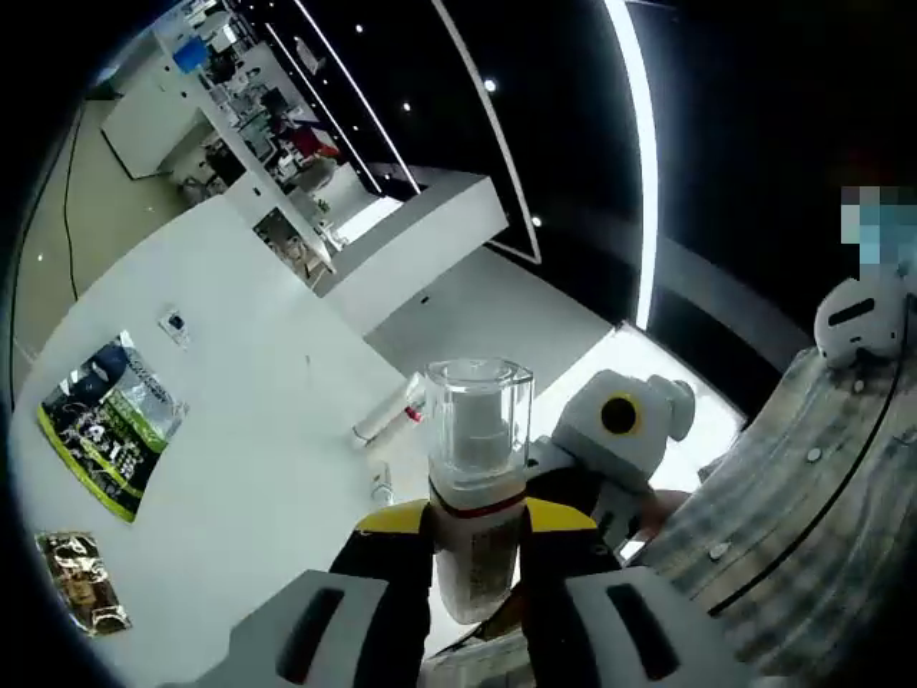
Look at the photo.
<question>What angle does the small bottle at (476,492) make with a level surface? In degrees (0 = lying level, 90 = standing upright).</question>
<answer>41 degrees</answer>
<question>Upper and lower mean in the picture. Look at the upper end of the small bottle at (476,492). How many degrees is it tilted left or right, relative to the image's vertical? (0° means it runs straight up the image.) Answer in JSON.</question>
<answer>{"direction": "right", "degrees": 2}</answer>
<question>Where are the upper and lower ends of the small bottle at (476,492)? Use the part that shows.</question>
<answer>(481,359) and (470,623)</answer>
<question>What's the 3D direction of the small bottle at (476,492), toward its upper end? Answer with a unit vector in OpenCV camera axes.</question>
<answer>x=0.02, y=-1.00, z=-0.07</answer>
